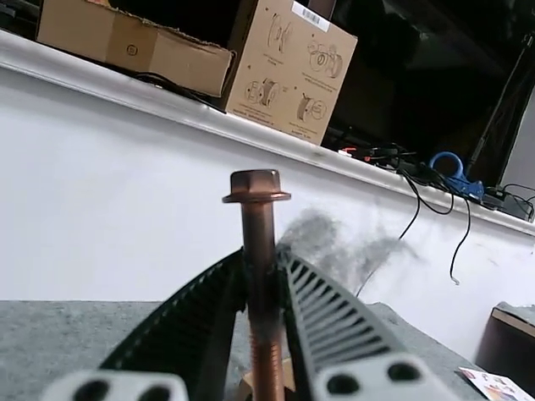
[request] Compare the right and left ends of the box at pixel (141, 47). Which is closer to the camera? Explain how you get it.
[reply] Ends: right (228, 74); left (39, 17)
Axis, left to right (right, down, forward): (0.84, 0.09, 0.54)
Result: Left
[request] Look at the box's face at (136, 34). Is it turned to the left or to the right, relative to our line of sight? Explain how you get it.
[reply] Normal (right, down, forward): (0.50, 0.27, -0.83)
Result: Right
